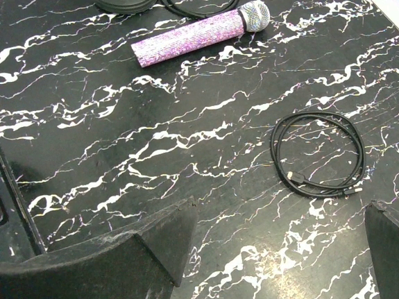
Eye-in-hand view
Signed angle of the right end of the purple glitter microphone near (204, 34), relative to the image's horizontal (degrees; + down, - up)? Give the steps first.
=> Ends: right (269, 13); left (136, 56)
Result: -18
